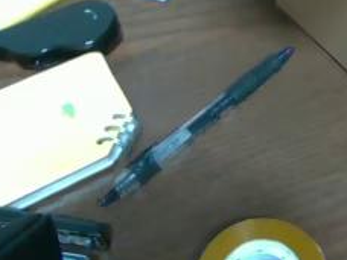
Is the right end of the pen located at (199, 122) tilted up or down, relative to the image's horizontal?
up
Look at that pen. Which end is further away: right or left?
right
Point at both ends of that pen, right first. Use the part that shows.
(292, 49) and (98, 203)
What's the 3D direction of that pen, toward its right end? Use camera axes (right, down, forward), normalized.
[0.75, -0.58, 0.31]
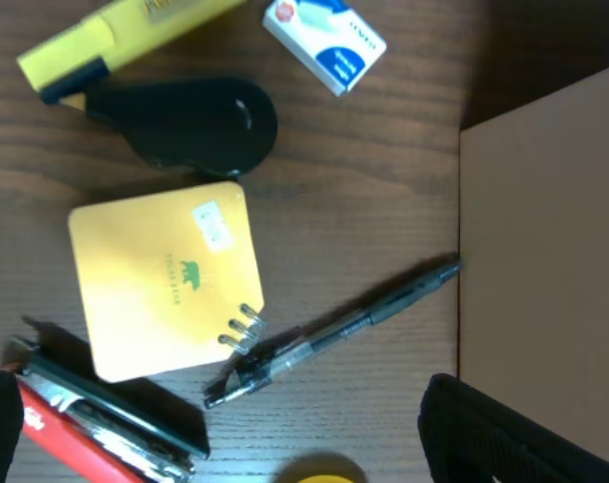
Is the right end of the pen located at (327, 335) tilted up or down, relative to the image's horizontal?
up
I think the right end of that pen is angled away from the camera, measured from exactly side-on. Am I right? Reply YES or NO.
YES
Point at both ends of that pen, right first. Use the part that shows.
(463, 268) and (201, 397)
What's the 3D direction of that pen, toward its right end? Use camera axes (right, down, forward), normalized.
[0.87, -0.42, 0.24]
